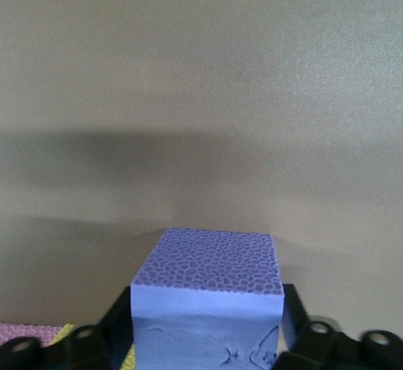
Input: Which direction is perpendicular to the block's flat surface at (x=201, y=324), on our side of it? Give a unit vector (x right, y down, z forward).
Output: (-0.12, 0.17, -0.98)
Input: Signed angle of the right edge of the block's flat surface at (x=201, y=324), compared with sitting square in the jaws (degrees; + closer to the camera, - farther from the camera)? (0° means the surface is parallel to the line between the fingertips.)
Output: 2
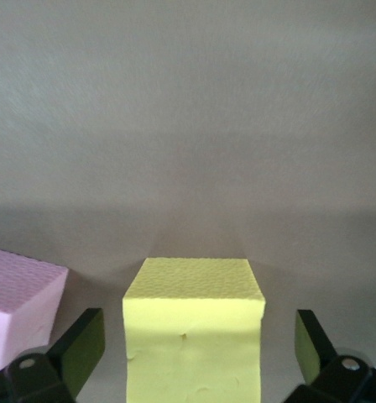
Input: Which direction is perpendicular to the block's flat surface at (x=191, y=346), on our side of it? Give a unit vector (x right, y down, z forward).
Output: (-0.05, 0.08, -1.00)
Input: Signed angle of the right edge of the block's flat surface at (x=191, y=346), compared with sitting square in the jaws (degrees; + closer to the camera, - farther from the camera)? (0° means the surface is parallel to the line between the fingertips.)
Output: -3
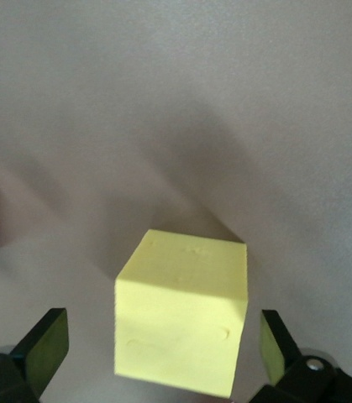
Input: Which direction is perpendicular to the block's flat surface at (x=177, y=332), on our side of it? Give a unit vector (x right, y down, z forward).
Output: (-0.18, 0.32, -0.93)
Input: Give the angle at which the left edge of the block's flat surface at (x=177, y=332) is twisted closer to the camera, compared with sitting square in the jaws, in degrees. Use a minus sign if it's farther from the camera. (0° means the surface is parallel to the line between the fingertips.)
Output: -9
